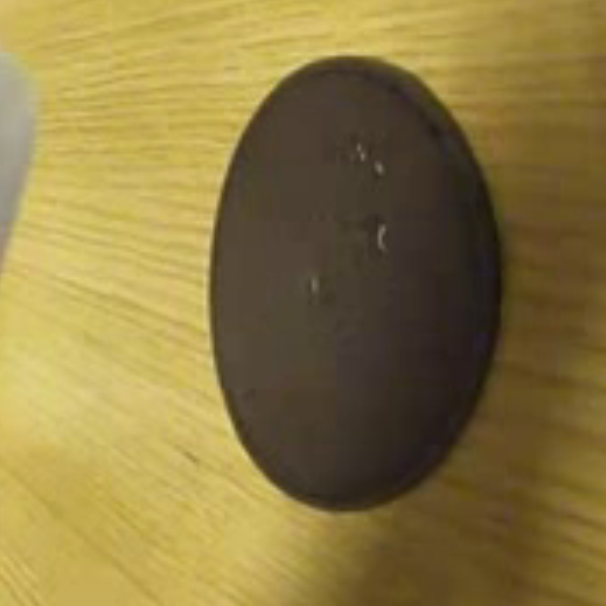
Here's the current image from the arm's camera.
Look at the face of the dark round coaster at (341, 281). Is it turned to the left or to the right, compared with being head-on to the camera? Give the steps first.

Normal (right, down, forward): [-0.82, -0.03, -0.57]
Result: Left

